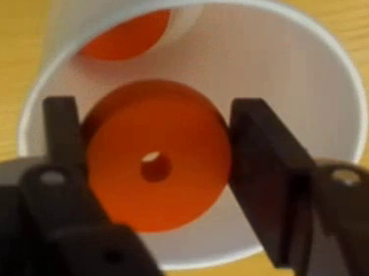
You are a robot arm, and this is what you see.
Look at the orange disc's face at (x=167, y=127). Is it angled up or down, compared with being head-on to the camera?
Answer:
down
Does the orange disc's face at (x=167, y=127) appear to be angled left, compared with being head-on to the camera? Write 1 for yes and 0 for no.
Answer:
0
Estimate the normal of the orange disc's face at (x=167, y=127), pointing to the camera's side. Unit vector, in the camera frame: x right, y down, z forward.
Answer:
x=0.26, y=0.41, z=-0.87
